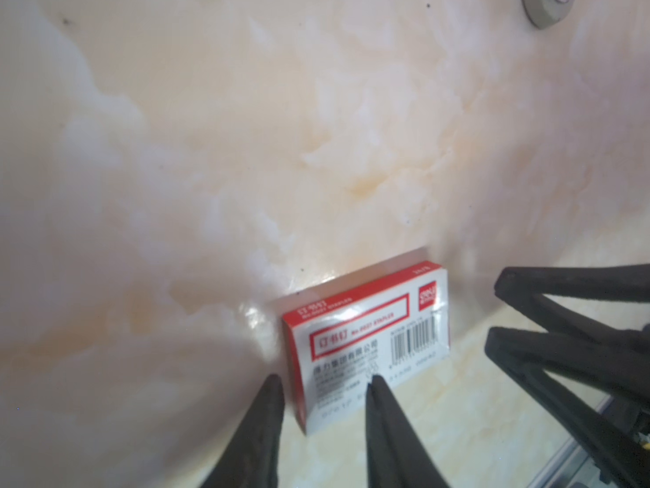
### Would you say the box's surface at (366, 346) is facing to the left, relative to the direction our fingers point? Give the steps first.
Normal (right, down, forward): (0.49, 0.18, -0.85)
Fingers: (-0.02, -0.51, 0.86)
Result: no

